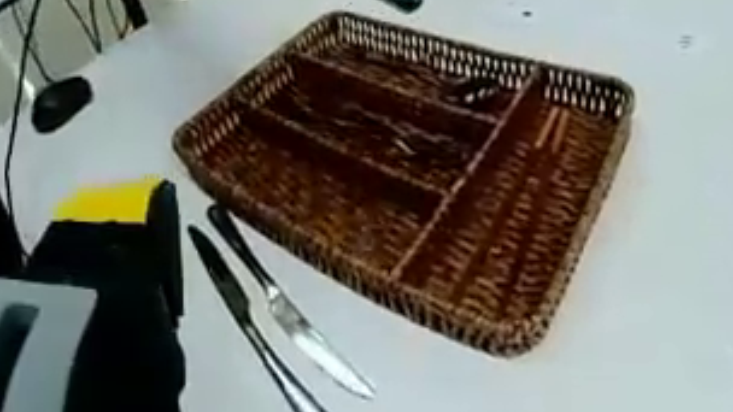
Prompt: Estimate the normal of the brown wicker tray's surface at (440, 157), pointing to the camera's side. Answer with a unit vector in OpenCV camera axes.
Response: x=-0.21, y=-0.57, z=-0.80

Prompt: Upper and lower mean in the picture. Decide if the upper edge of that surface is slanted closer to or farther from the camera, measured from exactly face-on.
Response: Farther.

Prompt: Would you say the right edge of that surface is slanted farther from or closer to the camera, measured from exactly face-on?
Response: Closer.

